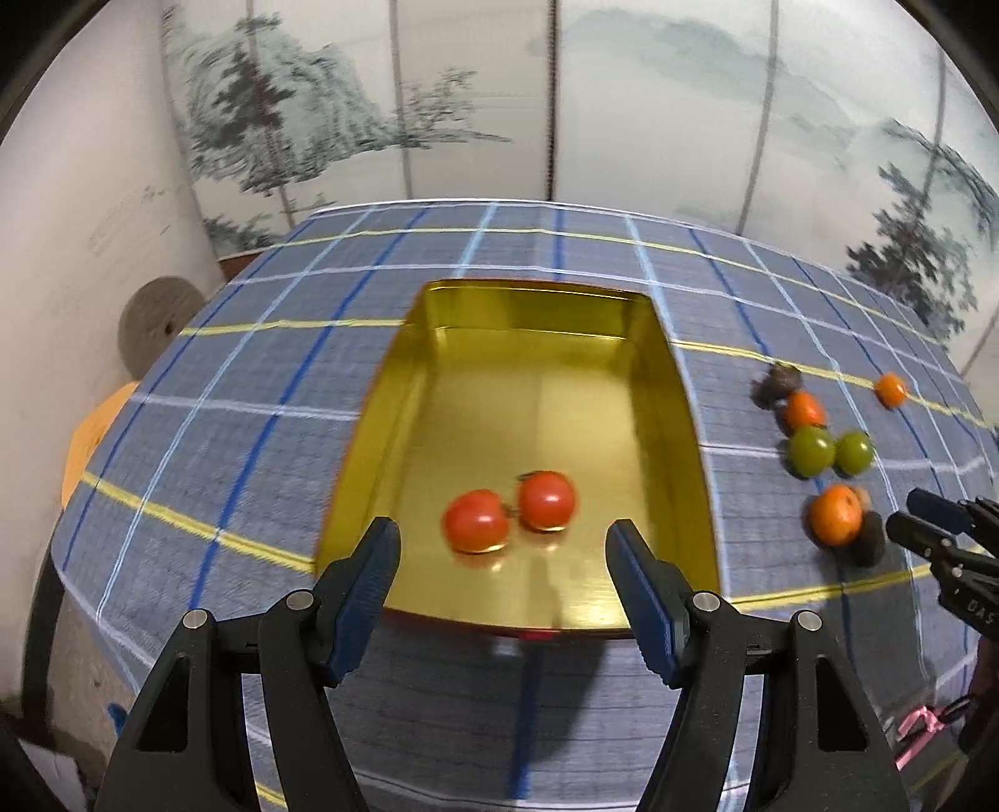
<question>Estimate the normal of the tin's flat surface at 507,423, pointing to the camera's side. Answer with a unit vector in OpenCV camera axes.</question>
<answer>[-0.01, -0.66, -0.75]</answer>
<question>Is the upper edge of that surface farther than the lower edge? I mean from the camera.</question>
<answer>Yes.</answer>
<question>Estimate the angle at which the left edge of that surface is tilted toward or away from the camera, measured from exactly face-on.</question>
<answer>1 degree toward.</answer>
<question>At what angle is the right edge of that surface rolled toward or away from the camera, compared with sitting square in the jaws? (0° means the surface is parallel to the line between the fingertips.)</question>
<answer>1 degree toward.</answer>
